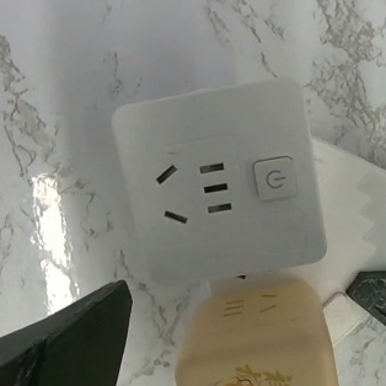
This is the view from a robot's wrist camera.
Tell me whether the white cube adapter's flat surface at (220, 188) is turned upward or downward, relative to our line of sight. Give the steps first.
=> Normal (right, down, forward): [-0.12, 0.16, -0.98]
Result: down
